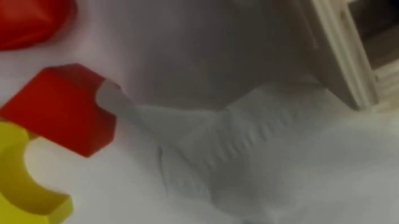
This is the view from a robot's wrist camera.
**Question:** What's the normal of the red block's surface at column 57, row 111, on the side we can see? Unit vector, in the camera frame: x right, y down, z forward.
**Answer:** [-0.06, 0.16, -0.99]

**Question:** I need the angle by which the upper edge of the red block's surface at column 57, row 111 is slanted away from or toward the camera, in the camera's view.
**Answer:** 11 degrees toward the camera

